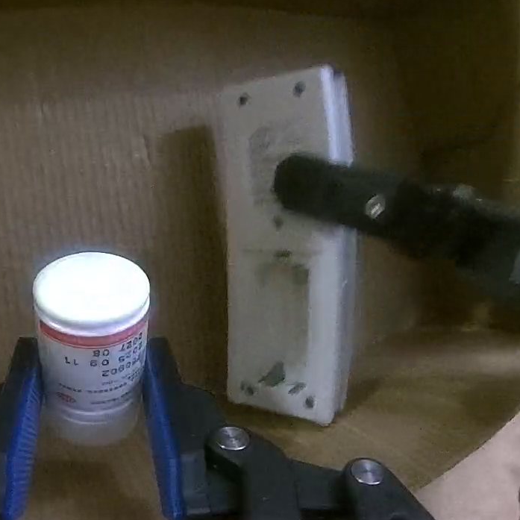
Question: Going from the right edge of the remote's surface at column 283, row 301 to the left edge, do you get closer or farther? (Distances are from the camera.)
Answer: Farther

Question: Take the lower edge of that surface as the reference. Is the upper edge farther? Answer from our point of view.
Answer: Nope

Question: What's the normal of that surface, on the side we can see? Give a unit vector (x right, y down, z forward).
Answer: [-0.60, 0.13, -0.79]

